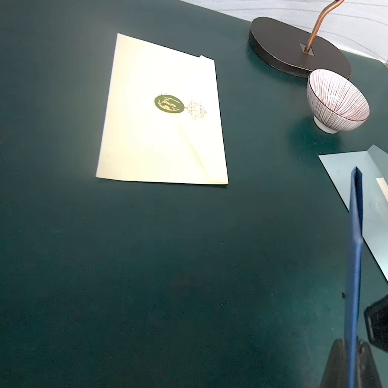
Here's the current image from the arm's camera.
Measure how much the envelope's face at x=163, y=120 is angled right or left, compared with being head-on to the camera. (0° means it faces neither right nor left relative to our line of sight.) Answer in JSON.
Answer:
{"direction": "right", "degrees": 2}
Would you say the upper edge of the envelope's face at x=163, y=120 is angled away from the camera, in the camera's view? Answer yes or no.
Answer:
yes
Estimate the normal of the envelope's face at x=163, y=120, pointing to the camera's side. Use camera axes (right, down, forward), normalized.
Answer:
(0.04, -0.58, -0.81)
